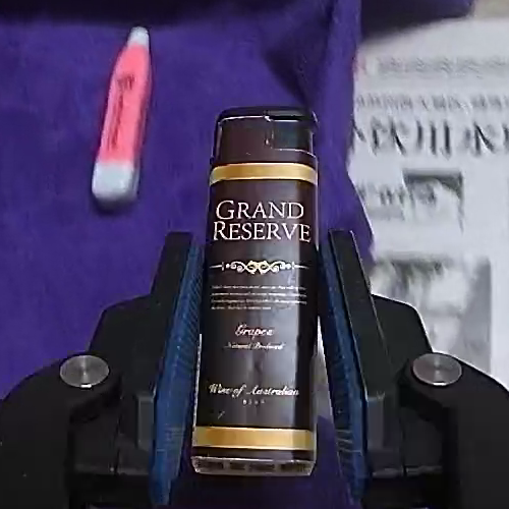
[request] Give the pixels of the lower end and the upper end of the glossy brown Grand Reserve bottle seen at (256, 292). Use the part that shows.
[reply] (247, 476) and (265, 106)
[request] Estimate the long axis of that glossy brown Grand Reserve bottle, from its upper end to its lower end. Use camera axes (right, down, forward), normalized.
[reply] (-0.05, 0.95, -0.31)
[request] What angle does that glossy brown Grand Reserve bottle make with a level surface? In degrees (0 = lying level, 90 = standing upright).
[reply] 8°
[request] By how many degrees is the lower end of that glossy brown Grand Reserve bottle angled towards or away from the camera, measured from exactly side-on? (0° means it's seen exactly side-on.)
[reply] 16° towards the camera
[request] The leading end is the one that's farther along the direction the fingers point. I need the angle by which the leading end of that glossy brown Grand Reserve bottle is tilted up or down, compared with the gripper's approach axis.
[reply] 43° up
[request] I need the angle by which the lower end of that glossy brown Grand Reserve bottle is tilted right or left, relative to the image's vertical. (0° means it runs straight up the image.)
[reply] 3° left
